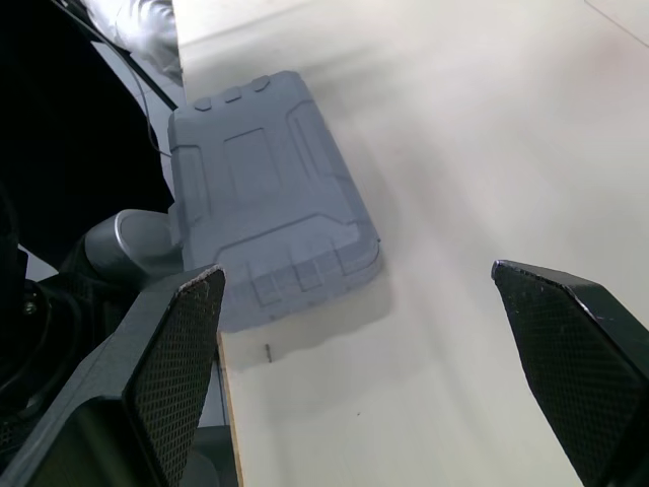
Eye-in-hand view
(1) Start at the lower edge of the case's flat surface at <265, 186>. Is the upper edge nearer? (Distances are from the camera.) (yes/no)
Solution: No.
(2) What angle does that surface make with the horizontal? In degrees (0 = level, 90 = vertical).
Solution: 6°.
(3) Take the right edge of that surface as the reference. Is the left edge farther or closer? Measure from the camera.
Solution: Farther.
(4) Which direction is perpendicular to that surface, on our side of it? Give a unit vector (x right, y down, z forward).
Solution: (-0.20, -0.52, -0.83)
